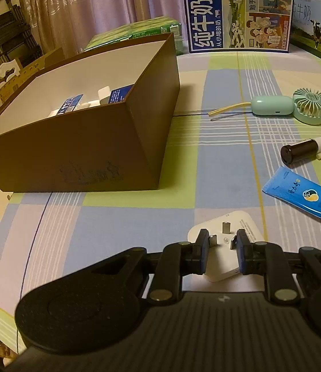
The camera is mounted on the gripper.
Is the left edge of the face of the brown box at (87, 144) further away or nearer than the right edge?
Further away
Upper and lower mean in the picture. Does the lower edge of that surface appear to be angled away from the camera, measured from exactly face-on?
Yes
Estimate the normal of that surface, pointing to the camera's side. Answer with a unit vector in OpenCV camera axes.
x=-0.14, y=0.81, z=-0.57
